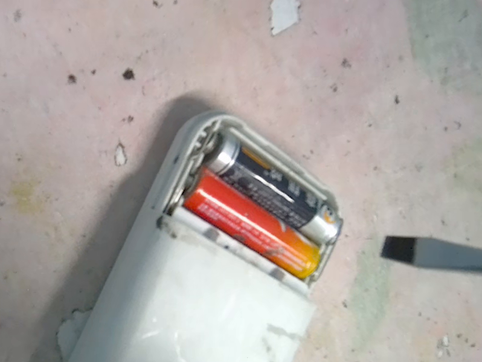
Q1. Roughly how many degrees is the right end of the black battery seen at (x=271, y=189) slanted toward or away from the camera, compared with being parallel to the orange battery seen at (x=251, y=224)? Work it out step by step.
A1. Ends: right (x=338, y=235); left (x=210, y=146)
Axis, left to right (right, down, forward): x=0.72, y=0.48, z=0.51
Other ends: right (x=317, y=267); left (x=191, y=186)
Other axis, left to right: x=0.71, y=0.48, z=0.52
Result: 1° toward

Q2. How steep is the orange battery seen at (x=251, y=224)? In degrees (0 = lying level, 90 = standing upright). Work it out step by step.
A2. Ends: left (x=191, y=186); right (x=317, y=267)
Axis, right to left (right, down, forward): x=-0.71, y=-0.48, z=-0.52
Up: x=0.57, y=0.03, z=-0.82
Result: 0°

